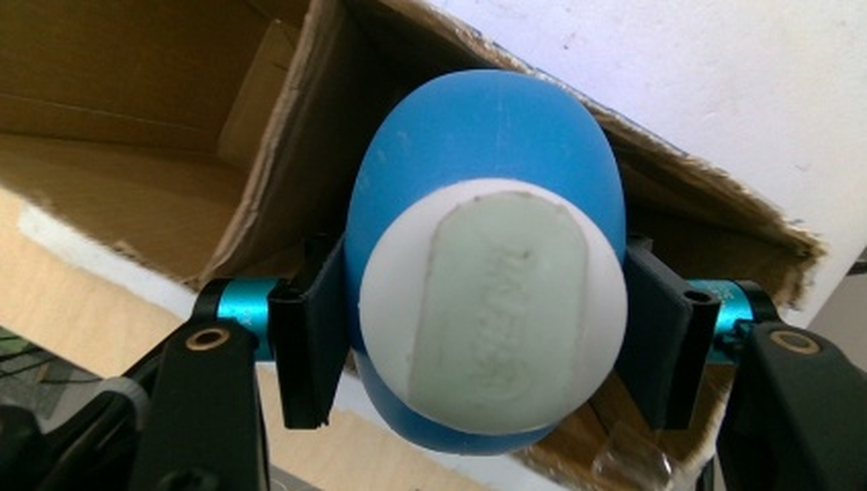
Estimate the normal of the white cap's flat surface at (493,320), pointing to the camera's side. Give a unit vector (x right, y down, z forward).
x=-0.01, y=0.13, z=-0.99
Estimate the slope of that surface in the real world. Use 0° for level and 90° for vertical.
7°
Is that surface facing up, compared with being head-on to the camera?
no
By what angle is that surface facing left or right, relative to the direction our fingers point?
1° left
